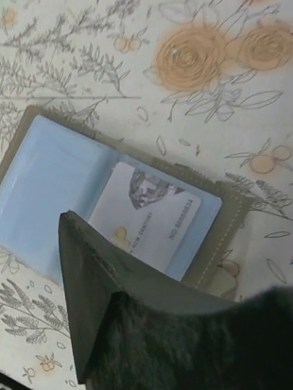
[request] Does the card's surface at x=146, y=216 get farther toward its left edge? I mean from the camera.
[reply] Yes
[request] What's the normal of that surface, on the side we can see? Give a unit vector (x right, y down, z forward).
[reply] (-0.23, -0.11, -0.97)
